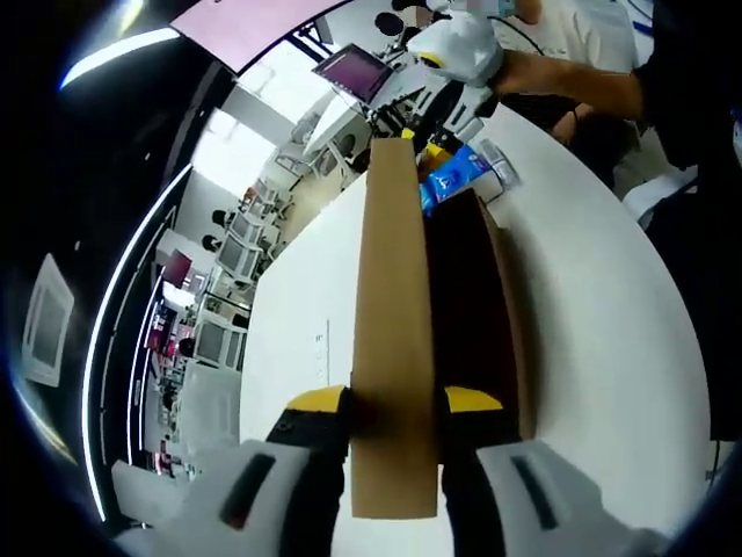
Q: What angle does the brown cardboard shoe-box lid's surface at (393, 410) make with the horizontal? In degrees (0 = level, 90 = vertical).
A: 36°
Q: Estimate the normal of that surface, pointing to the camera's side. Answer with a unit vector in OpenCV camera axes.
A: [-0.14, -0.50, -0.85]
